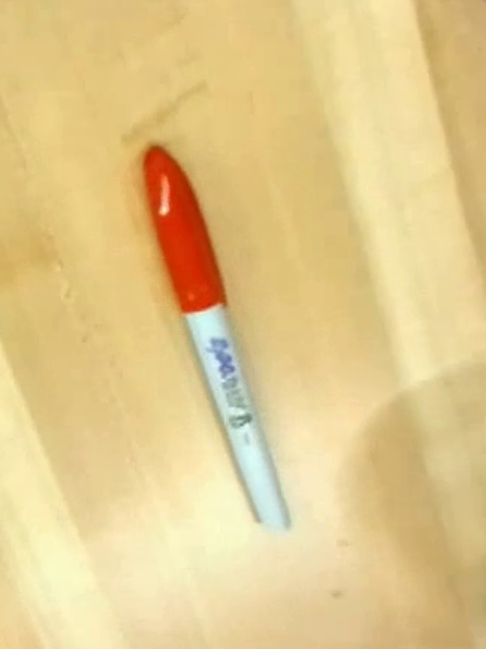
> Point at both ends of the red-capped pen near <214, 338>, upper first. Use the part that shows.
<155, 145> and <273, 532>
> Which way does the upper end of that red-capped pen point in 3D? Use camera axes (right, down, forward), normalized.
[-0.26, -0.89, -0.39]
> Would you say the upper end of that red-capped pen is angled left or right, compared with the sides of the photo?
Left.
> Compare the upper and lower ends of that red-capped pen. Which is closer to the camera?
Upper.
